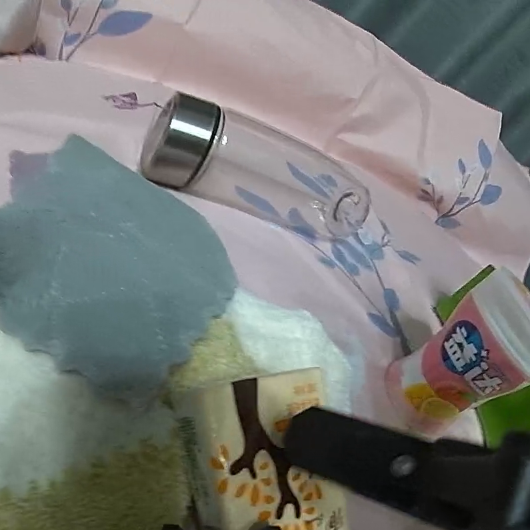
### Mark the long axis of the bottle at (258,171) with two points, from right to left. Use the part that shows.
(362,225) and (148,130)

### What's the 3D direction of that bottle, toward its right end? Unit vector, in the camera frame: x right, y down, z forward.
x=0.77, y=0.26, z=0.58

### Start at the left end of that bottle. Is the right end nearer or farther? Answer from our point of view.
farther

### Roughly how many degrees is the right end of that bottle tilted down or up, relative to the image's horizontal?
24 deg down

